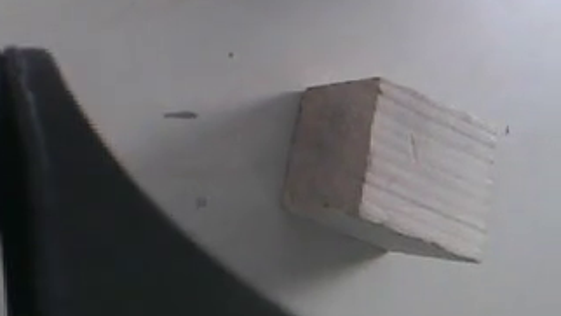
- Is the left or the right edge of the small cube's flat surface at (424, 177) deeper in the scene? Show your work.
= Normal (right, down, forward): x=0.51, y=-0.01, z=-0.86
Result: right
